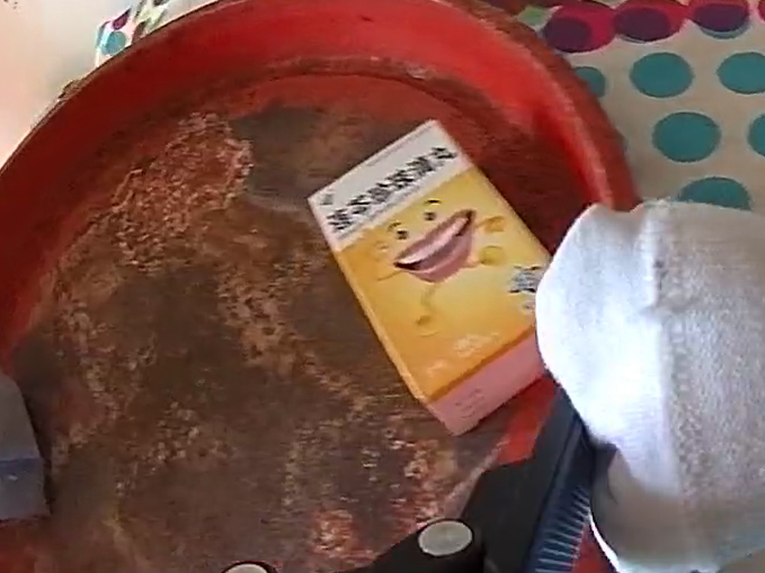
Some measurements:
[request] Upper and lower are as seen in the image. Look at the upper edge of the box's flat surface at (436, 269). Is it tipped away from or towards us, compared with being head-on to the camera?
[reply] Away.
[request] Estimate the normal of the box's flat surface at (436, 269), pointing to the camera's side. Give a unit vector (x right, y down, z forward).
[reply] (-0.37, -0.48, -0.80)
